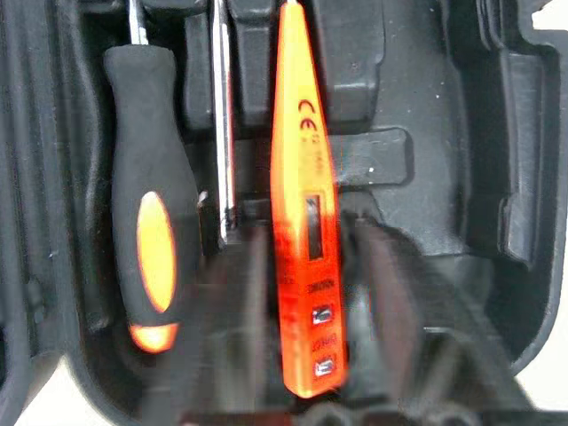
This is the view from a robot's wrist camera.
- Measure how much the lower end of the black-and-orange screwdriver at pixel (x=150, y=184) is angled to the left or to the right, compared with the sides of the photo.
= Right by 4 degrees.
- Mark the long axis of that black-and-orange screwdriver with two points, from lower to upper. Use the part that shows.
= (x=163, y=351) and (x=137, y=0)
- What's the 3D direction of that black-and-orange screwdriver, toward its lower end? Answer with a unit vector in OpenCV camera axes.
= (0.07, 1.00, 0.00)
